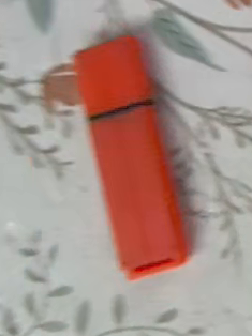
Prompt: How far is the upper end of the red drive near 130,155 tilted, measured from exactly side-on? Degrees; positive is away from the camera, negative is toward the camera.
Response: 2

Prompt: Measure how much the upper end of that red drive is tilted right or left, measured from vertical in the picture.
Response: Left by 13°.

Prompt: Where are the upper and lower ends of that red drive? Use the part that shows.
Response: 103,38 and 157,273

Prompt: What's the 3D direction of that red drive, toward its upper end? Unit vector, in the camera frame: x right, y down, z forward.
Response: (-0.24, -0.97, 0.02)

